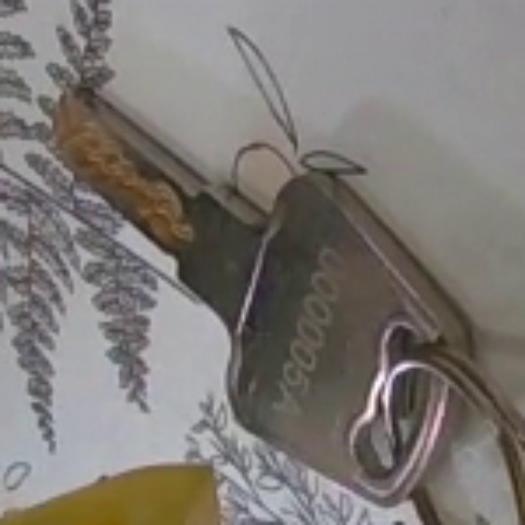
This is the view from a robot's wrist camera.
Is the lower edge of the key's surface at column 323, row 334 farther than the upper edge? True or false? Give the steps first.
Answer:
Normal (right, down, forward): [-0.70, 0.20, -0.69]
Result: True
